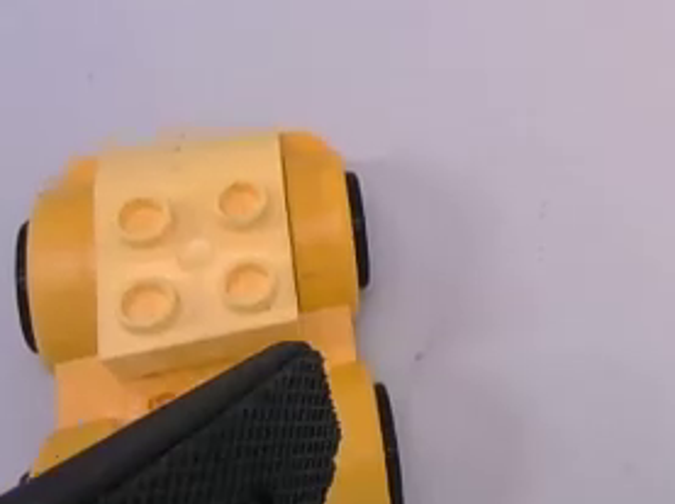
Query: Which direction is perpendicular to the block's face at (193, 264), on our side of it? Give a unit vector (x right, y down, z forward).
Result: x=-0.01, y=-0.28, z=-0.96
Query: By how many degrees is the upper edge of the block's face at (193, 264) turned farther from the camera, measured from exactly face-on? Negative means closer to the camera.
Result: 16
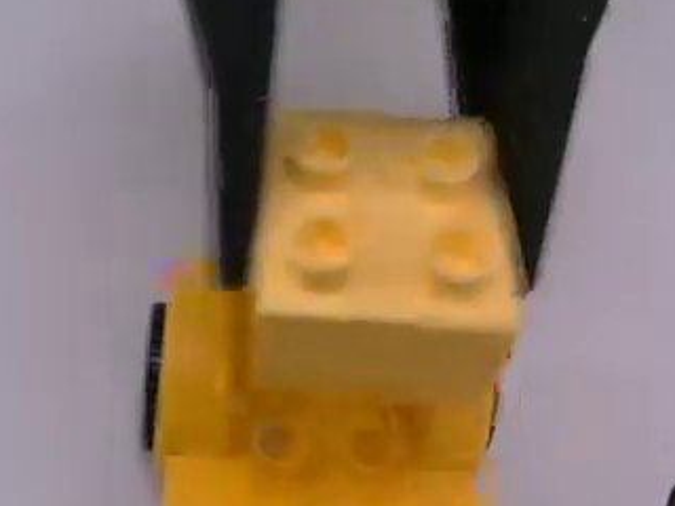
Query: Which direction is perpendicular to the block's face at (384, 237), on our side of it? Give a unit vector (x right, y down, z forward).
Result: x=0.11, y=-0.57, z=-0.81
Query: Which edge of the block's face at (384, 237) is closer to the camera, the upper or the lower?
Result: lower
